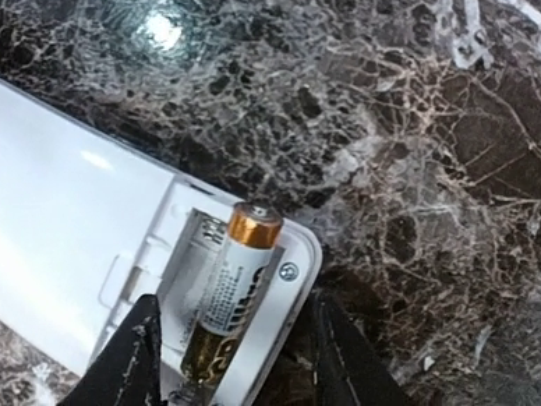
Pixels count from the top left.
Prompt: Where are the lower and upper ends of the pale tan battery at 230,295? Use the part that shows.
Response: 197,384 and 262,206

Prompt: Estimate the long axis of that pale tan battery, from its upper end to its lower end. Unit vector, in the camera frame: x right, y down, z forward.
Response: x=-0.30, y=0.89, z=0.35

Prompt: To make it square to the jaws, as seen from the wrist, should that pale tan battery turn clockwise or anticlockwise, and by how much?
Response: Turn it 18 degrees anticlockwise.

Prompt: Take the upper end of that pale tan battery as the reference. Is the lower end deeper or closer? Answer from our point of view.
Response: Deeper.

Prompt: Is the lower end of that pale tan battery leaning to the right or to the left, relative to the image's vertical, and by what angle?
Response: 20 degrees left.

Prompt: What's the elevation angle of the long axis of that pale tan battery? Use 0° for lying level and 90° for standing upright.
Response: 17 degrees.

